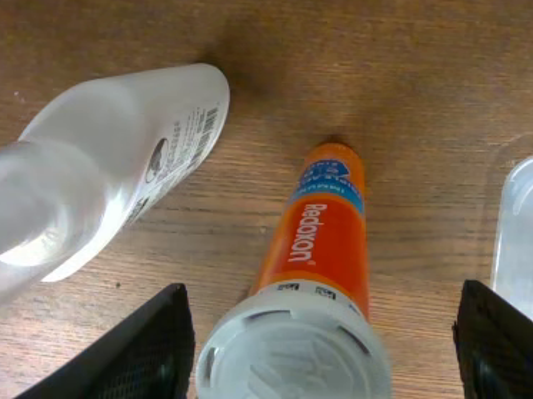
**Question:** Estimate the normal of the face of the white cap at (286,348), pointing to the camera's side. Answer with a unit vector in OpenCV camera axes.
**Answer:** x=-0.22, y=0.27, z=-0.94

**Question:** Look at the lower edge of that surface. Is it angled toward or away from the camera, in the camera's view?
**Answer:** Away from the camera

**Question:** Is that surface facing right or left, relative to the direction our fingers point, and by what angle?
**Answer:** 6 degrees left

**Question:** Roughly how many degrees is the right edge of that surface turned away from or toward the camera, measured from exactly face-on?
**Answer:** 12 degrees toward the camera

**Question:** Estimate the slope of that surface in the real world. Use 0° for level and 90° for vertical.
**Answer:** 3 degrees

